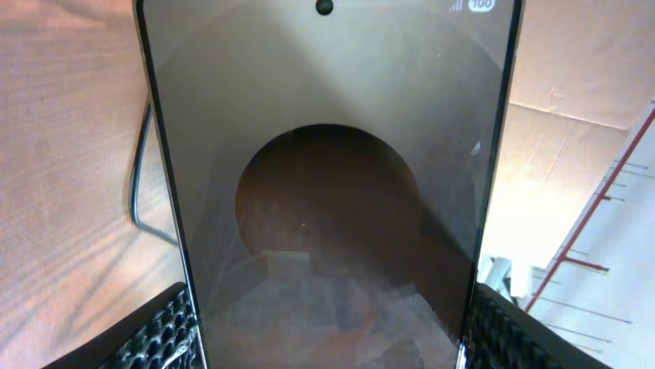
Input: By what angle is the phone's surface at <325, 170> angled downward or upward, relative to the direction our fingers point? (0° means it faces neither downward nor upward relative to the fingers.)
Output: Upward by 6°
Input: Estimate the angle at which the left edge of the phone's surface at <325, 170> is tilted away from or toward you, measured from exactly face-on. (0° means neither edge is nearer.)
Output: Away from me by 3°
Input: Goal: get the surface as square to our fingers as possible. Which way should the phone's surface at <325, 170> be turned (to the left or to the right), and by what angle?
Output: Turn it to the right by 2°
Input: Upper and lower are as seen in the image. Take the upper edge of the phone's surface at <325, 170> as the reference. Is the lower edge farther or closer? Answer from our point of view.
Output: Farther
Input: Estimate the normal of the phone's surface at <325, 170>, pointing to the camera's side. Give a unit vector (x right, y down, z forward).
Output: [-0.04, 0.34, -0.94]
